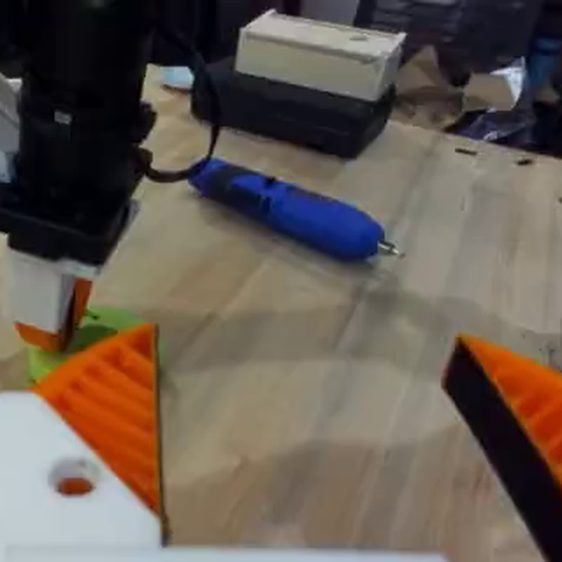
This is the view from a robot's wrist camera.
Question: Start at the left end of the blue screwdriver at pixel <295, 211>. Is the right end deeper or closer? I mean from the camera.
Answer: closer

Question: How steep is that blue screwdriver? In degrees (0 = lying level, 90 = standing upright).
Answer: 1°

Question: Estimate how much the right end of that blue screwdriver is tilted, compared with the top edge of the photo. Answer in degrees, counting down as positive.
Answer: 23

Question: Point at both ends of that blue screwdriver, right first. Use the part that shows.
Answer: <400, 255> and <194, 169>

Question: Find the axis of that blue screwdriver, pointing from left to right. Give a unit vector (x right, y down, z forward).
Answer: x=0.81, y=0.41, z=-0.42

